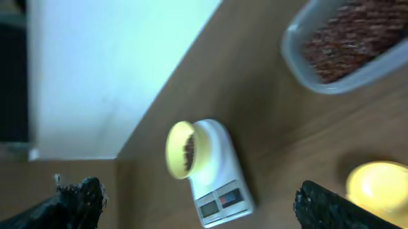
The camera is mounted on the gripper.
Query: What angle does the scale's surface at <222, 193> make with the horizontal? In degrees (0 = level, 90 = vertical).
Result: 7 degrees.
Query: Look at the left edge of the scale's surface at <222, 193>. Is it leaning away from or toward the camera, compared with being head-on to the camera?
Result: Away.
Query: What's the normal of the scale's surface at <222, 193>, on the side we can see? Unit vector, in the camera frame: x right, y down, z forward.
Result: x=-0.77, y=-0.02, z=-0.64
